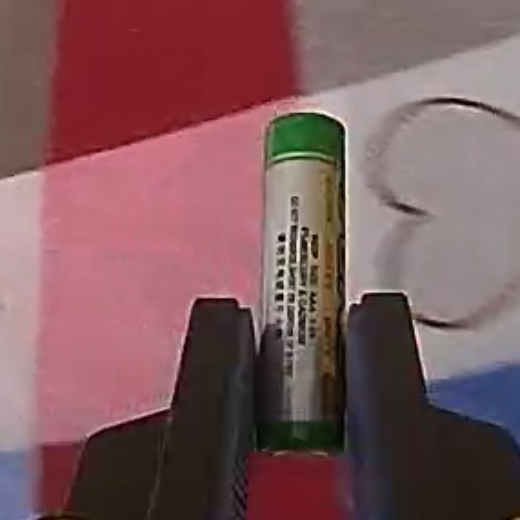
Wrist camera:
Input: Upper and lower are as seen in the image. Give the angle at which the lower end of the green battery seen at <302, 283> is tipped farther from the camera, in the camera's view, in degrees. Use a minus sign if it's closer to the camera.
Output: -31
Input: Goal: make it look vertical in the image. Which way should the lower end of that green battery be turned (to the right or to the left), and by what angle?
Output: turn it 2° right
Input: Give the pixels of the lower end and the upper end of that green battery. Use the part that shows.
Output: <295, 454> and <309, 111>
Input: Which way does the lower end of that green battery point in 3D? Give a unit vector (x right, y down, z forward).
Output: (-0.06, 0.85, -0.53)
